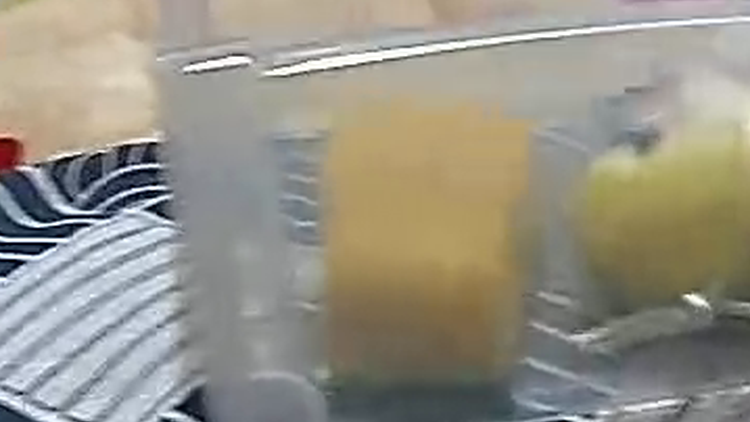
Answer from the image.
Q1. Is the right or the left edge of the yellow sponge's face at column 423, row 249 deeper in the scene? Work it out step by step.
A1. Normal (right, down, forward): x=0.16, y=0.49, z=-0.86
Result: The right edge

